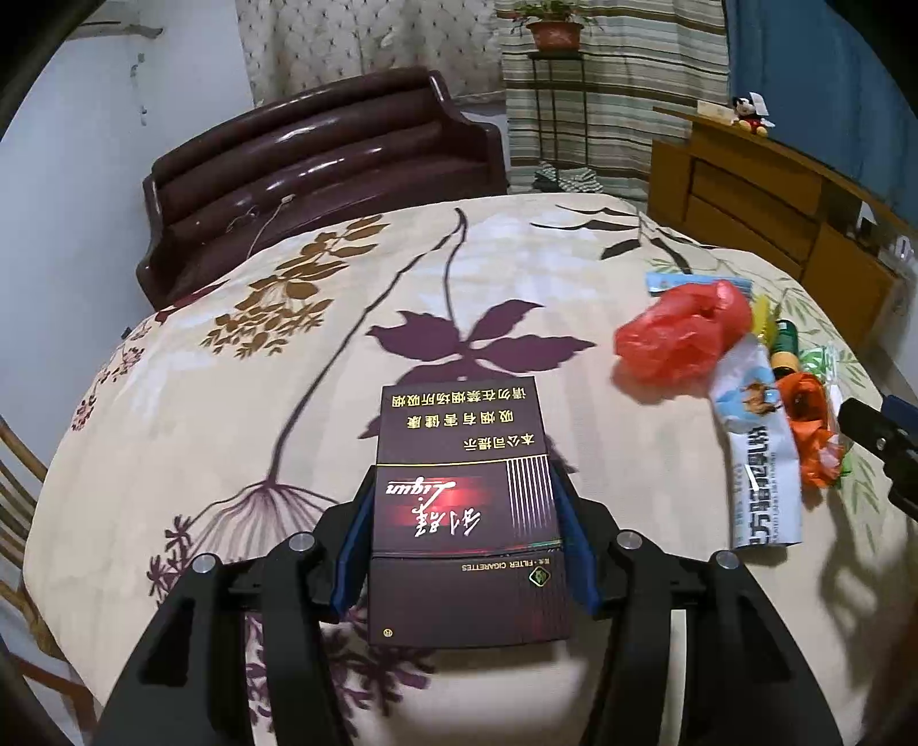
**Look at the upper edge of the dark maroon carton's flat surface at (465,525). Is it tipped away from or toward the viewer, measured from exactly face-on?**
away

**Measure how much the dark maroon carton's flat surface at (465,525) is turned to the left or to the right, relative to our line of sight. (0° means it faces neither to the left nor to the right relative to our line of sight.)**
3° left

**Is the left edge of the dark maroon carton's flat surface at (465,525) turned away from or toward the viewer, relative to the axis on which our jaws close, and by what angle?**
4° away

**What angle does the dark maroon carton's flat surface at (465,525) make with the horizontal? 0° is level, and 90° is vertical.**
5°

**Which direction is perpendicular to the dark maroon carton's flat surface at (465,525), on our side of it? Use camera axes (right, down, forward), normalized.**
x=-0.06, y=-0.65, z=-0.76

